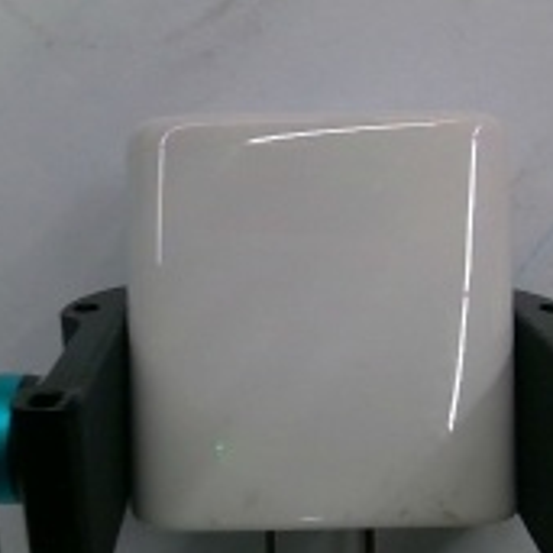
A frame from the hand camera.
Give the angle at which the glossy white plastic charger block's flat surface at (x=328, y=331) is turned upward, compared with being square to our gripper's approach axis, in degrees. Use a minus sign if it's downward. 16
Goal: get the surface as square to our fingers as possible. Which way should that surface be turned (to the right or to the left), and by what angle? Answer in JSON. {"turn": "right", "degrees": 1}
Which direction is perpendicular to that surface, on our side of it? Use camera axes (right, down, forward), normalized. (0.02, -0.05, -1.00)
